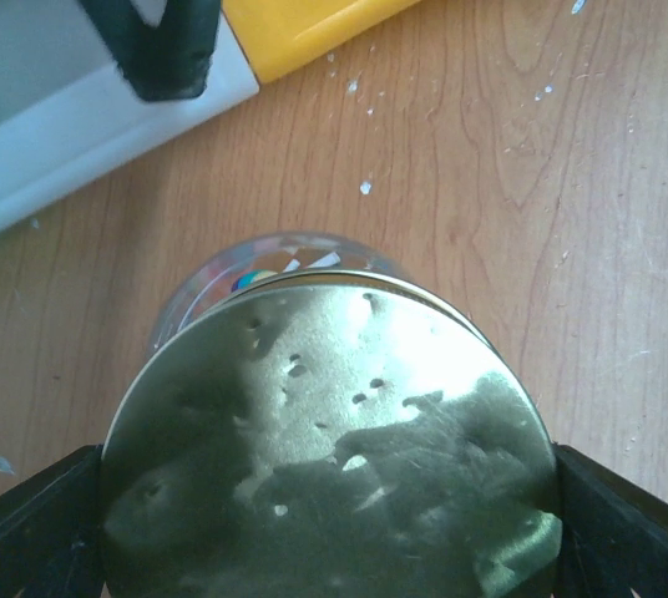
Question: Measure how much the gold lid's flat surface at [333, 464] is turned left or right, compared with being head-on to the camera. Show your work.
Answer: Normal (right, down, forward): [-0.05, 0.03, -1.00]
Result: 3° left

